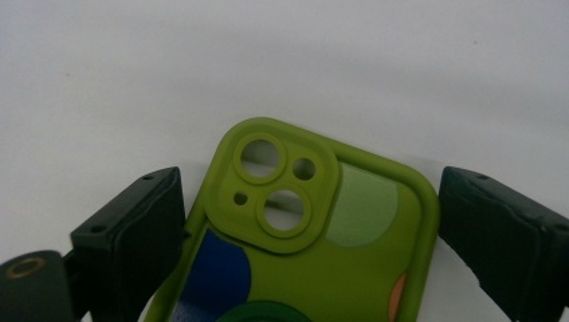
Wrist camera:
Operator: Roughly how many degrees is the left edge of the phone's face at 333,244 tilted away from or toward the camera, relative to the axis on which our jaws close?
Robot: 2 degrees toward.
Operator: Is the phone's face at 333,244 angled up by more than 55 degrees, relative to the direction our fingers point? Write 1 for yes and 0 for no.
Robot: 0
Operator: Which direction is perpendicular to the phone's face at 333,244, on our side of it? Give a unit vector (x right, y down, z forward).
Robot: (0.04, -0.22, -0.98)
